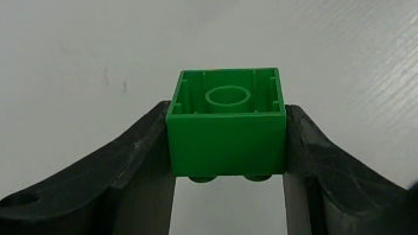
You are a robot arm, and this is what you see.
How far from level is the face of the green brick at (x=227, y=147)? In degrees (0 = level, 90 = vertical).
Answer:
36 deg.
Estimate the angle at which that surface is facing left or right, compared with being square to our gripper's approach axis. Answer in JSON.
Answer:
{"direction": "right", "degrees": 2}
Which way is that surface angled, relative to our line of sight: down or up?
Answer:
Down.
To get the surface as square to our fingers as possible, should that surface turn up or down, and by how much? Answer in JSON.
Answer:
{"turn": "down", "degrees": 27}
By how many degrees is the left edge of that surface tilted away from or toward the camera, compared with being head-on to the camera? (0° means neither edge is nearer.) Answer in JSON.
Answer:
{"direction": "none", "degrees": 0}
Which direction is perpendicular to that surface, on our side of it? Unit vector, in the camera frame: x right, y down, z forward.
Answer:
[-0.04, 0.51, -0.86]
